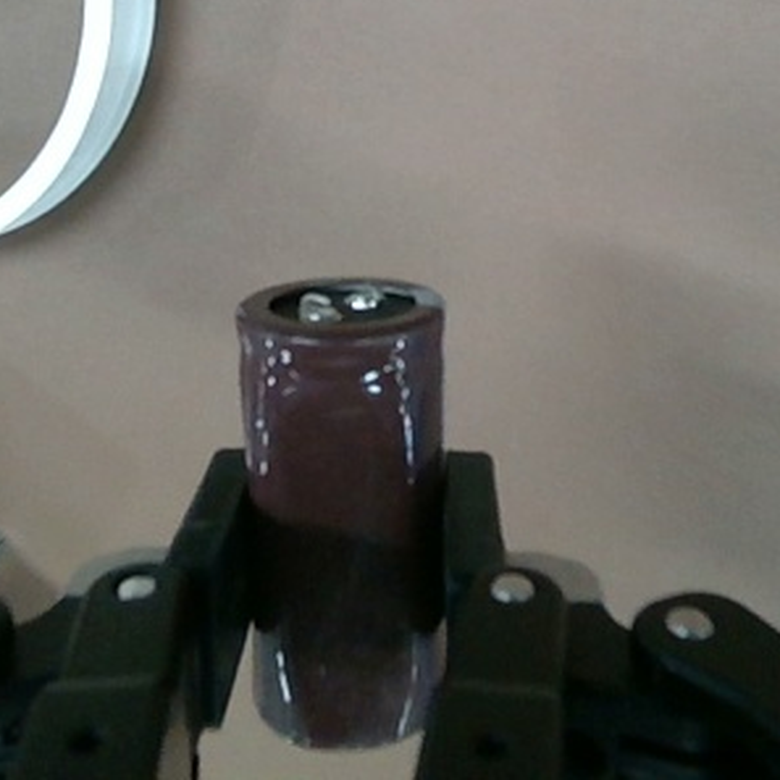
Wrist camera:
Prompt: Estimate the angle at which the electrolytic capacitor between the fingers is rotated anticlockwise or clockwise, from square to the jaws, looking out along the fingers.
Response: 0°.

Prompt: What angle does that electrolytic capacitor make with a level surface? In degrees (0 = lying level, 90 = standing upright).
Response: 3°.

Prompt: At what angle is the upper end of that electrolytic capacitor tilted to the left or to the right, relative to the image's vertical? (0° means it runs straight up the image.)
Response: Left by 1°.

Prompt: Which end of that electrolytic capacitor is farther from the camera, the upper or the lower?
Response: Lower.

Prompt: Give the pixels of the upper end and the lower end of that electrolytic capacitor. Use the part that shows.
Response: (x=338, y=280) and (x=350, y=748)

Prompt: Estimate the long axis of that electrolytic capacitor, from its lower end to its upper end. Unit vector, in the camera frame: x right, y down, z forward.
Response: x=-0.02, y=-0.94, z=-0.35

